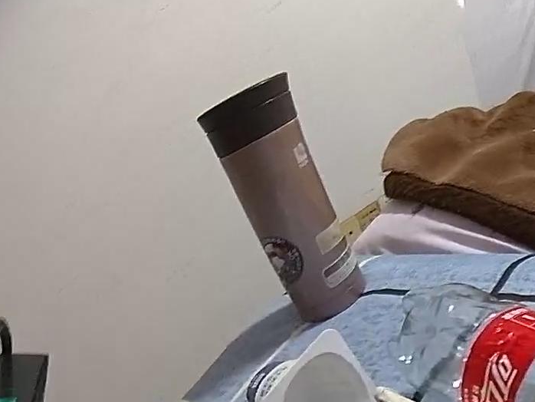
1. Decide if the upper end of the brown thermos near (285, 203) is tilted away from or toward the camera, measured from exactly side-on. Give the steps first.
Ends: upper (242, 91); lower (337, 314)
Axis, lower to upper (right, down, forward): x=-0.44, y=-0.88, z=-0.16
Result: Toward the camera
